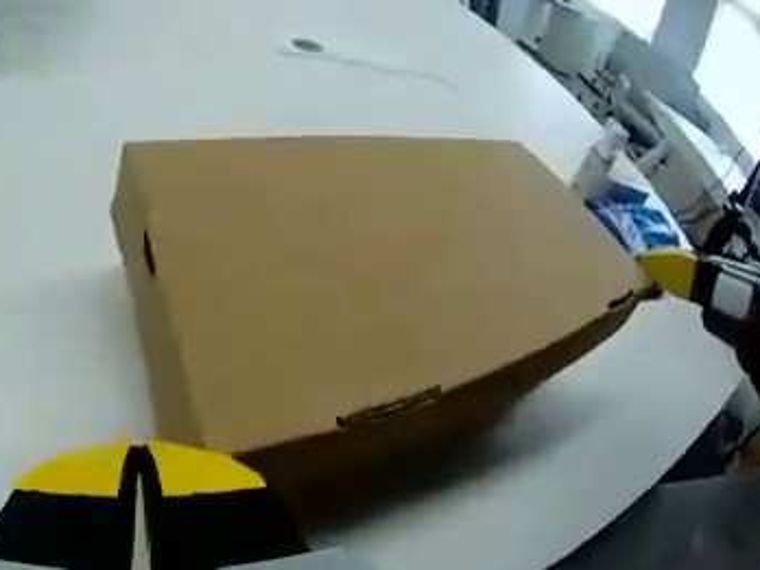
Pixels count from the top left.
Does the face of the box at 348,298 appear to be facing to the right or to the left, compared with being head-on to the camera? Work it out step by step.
Normal (right, down, forward): (0.38, -0.62, -0.69)
Result: to the right
